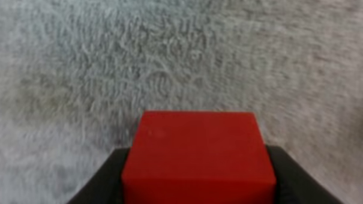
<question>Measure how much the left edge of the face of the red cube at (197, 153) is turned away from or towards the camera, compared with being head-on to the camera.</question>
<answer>2 degrees towards</answer>
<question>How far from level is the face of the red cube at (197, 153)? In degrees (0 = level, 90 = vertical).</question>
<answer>86 degrees</answer>
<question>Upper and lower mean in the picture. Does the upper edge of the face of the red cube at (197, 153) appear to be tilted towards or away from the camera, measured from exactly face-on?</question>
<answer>away</answer>
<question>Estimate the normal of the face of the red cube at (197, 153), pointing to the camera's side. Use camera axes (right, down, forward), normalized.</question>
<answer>[0.00, -0.86, -0.51]</answer>
